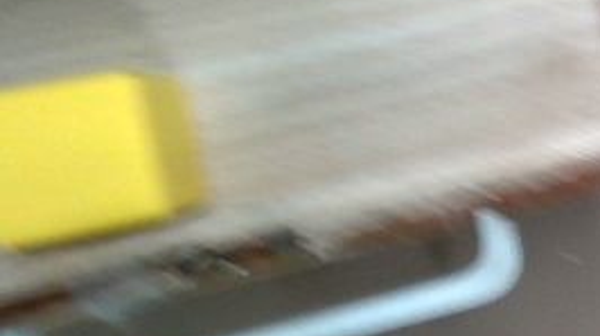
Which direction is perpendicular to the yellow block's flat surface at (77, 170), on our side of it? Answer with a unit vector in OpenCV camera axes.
x=-0.16, y=-0.02, z=-0.99
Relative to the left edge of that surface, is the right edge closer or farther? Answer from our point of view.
Closer.
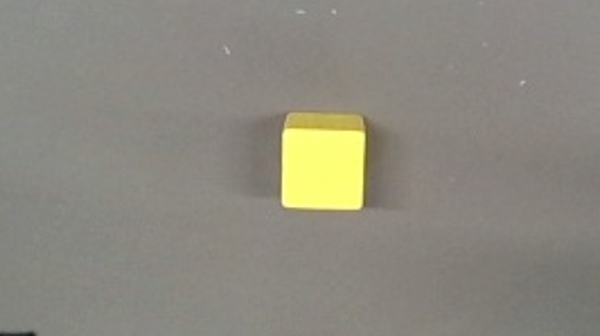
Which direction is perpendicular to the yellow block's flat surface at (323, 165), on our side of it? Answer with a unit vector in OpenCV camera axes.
x=-0.04, y=0.25, z=-0.97
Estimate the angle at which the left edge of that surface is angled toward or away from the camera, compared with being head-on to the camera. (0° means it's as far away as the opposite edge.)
1° away from the camera.
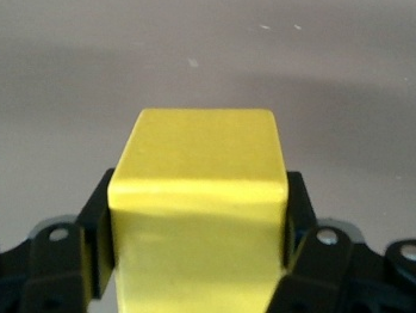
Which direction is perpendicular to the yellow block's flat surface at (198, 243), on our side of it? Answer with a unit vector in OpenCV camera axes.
x=-0.05, y=0.47, z=-0.88
